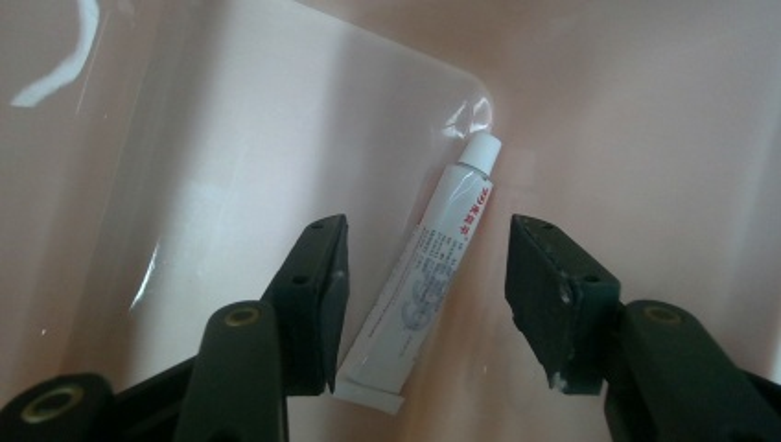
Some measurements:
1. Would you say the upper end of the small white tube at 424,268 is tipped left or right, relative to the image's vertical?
Right
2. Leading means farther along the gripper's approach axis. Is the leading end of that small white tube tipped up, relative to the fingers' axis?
Yes
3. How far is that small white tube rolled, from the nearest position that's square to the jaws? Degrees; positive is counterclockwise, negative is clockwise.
-27
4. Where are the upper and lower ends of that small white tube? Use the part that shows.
490,135 and 355,407
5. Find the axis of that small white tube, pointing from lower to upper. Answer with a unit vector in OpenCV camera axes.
x=0.44, y=-0.90, z=-0.02
